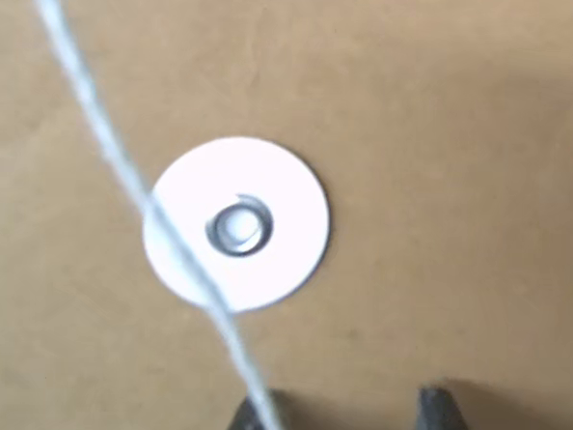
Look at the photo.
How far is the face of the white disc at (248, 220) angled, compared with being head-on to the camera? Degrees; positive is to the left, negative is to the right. 6
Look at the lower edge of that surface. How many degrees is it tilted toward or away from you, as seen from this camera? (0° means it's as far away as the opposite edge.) away from me by 23 degrees
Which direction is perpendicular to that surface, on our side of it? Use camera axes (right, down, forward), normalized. [-0.04, 0.38, -0.92]
